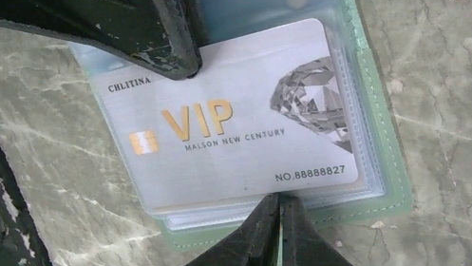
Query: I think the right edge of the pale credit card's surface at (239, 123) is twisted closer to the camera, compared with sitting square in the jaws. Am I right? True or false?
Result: True
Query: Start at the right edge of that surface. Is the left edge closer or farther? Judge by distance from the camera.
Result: Farther
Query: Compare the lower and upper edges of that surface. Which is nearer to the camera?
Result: The upper edge
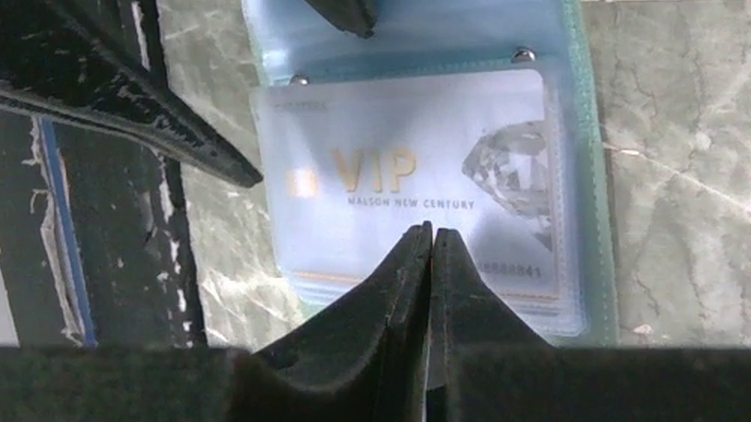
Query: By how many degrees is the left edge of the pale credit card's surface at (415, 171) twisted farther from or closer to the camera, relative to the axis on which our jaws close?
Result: Farther from the camera by 26 degrees
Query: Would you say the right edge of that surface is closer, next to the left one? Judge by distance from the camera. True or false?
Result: True
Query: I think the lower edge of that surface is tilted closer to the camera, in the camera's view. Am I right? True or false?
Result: False
